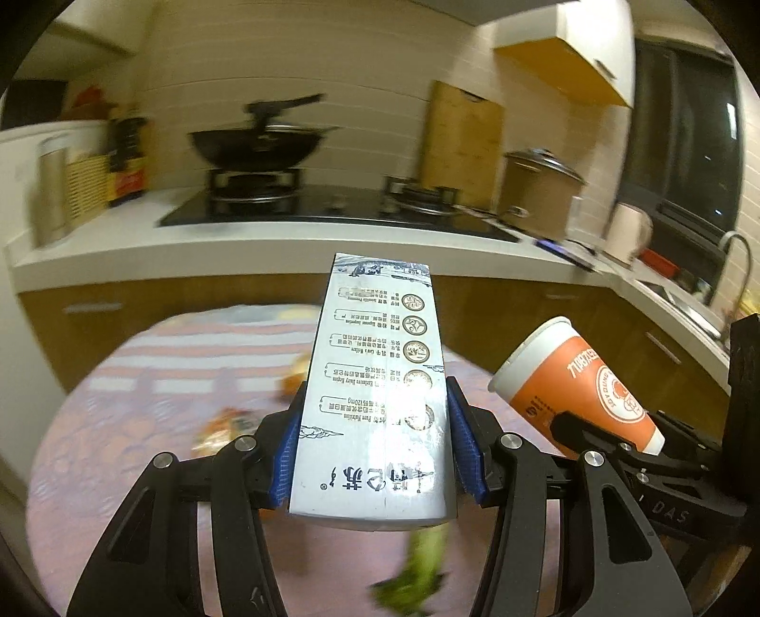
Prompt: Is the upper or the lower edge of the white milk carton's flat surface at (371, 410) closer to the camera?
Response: the lower edge

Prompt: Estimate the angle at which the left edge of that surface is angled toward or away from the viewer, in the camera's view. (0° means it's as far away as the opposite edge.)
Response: 8 degrees toward the viewer

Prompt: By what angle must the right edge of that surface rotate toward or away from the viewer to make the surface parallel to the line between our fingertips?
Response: turn it 8 degrees toward the viewer

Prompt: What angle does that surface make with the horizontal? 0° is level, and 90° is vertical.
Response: 13 degrees

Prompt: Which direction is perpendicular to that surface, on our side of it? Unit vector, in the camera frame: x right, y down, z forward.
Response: [0.15, -0.68, -0.71]

